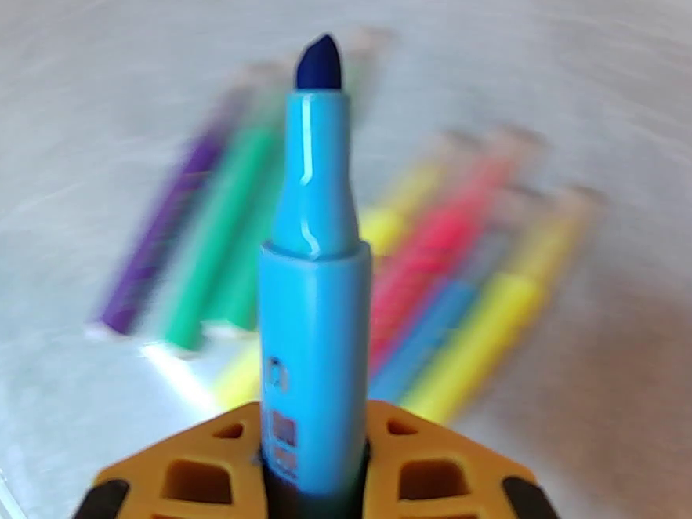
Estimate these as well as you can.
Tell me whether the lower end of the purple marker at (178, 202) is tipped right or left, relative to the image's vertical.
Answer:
Left
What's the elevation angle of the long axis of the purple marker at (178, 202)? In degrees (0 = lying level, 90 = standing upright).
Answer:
4°
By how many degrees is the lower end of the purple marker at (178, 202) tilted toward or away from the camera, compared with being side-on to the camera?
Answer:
Toward the camera by 6°
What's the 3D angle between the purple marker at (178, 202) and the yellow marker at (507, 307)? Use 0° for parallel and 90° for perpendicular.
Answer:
15°
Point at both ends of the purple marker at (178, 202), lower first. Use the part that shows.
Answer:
(104, 344) and (258, 60)
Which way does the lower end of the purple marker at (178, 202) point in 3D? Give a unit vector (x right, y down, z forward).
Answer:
[-0.42, 0.90, -0.14]
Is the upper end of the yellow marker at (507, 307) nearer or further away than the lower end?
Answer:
Further away
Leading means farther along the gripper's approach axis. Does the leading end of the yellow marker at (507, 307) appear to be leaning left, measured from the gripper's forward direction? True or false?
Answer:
False
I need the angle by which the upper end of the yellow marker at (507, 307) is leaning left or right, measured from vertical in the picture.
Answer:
Right by 35°
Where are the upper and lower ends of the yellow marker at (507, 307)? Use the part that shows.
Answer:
(584, 186) and (420, 420)
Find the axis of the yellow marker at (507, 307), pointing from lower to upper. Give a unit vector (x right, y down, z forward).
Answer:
[0.64, -0.75, 0.17]
